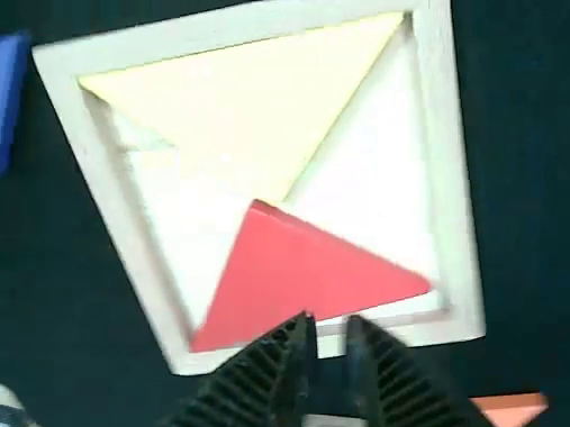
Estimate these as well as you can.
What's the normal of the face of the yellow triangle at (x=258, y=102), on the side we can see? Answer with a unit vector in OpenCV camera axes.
[-0.13, 0.39, -0.91]
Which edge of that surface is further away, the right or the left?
The left edge.
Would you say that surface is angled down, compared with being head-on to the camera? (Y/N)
Y
